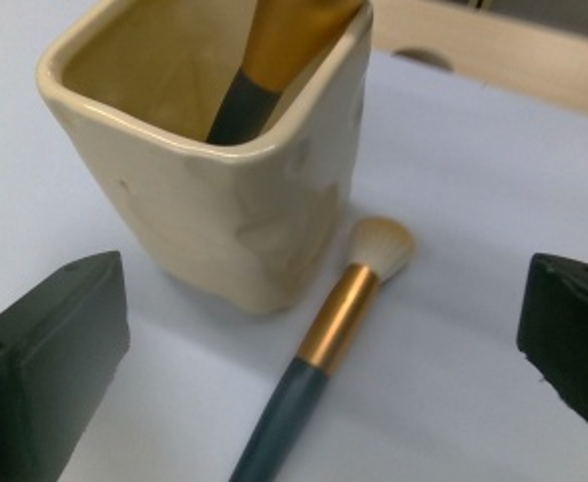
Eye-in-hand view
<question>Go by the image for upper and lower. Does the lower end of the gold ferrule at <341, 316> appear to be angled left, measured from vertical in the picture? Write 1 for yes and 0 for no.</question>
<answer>1</answer>
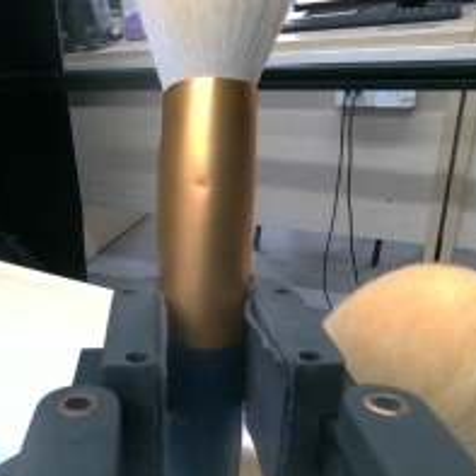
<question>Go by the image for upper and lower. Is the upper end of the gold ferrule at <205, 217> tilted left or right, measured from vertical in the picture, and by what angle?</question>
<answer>3° right.</answer>
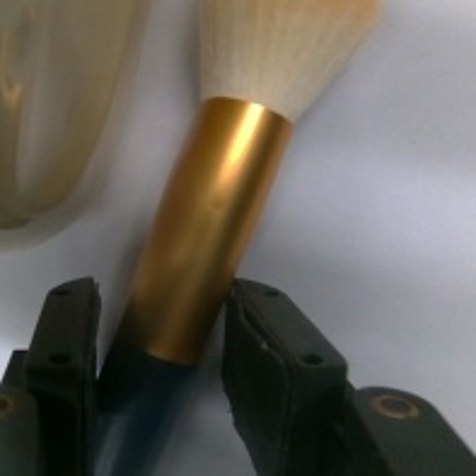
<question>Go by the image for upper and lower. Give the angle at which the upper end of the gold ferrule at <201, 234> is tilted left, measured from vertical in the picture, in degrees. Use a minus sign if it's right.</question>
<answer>-23</answer>
